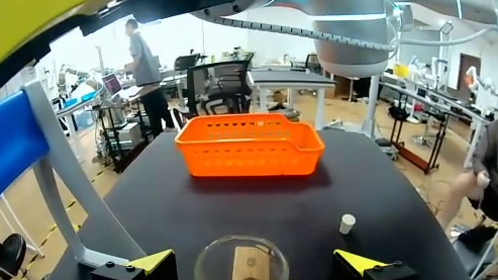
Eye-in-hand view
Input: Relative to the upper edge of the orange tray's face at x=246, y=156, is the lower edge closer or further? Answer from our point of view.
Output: Further.
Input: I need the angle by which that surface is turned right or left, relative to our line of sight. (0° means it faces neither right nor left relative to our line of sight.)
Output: 2° left.
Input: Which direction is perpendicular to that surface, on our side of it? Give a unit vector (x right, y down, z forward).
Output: x=-0.02, y=0.57, z=-0.82
